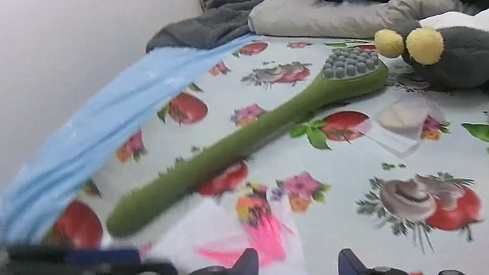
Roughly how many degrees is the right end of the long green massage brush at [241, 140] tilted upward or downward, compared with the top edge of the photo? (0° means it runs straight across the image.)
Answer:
Up by 33 deg
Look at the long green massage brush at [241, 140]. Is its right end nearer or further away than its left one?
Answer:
Further away
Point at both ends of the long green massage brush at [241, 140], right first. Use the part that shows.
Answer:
[381, 57] and [110, 233]
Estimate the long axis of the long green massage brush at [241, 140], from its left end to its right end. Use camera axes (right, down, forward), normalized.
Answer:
x=0.80, y=-0.51, z=0.32
